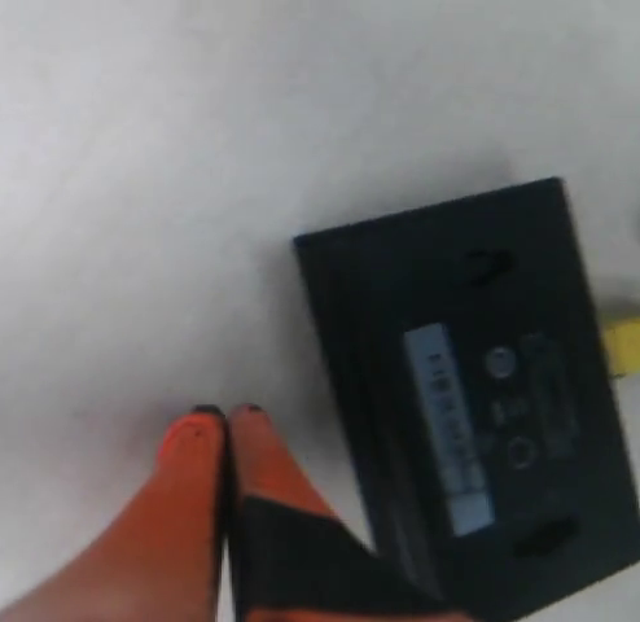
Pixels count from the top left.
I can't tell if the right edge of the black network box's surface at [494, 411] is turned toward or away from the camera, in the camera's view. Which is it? away
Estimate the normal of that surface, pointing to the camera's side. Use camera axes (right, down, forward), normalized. (0.43, 0.04, -0.90)
